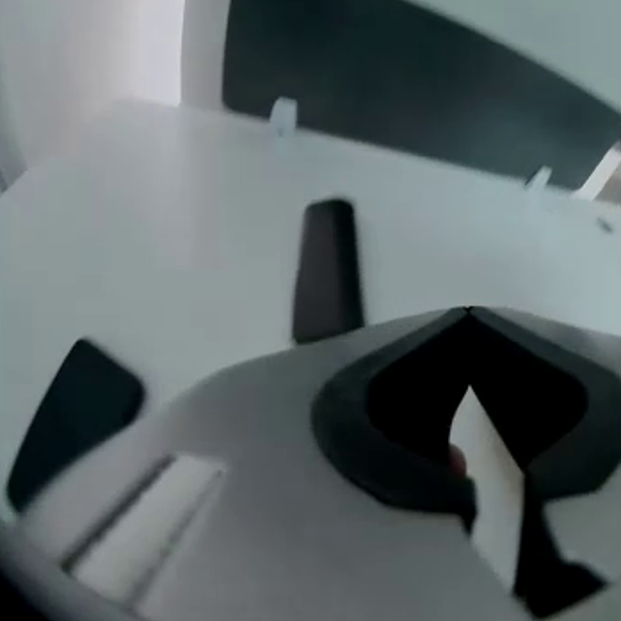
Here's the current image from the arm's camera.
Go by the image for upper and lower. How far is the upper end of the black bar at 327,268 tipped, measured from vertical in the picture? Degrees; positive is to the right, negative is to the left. 1
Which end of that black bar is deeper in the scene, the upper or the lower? The upper end.
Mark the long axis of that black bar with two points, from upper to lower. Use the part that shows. 330,198 and 329,342
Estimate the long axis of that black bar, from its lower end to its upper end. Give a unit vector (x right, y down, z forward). [0.01, -0.90, 0.44]
